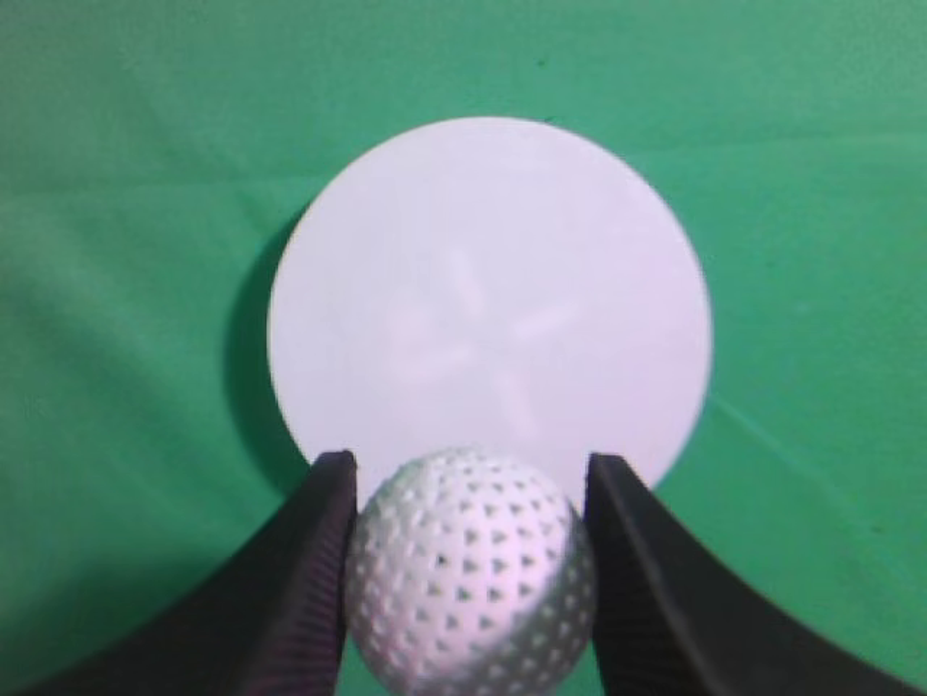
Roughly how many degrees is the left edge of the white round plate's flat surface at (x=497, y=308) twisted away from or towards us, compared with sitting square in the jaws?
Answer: Away by 2 degrees.
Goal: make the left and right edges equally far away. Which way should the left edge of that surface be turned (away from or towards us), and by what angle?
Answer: 0 degrees.
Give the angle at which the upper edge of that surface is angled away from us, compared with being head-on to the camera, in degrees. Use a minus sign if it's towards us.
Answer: -4
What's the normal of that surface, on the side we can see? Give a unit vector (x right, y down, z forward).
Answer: x=-0.04, y=0.13, z=-0.99
